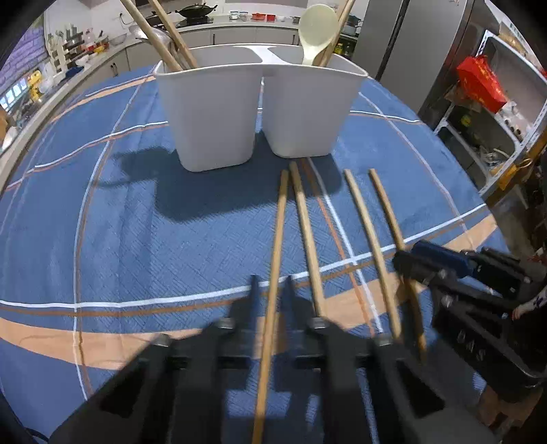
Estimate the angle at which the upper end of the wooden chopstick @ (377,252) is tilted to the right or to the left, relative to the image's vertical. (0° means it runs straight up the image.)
17° to the left.
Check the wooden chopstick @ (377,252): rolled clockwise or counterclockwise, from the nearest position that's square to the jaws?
Counterclockwise.
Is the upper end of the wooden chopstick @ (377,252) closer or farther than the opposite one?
Farther.
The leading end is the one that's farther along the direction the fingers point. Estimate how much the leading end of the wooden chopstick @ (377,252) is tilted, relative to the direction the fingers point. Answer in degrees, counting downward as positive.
-47
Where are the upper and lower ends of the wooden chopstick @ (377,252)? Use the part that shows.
(345,169) and (397,338)
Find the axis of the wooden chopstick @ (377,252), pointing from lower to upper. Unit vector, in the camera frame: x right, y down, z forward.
(-0.13, -0.87, 0.48)
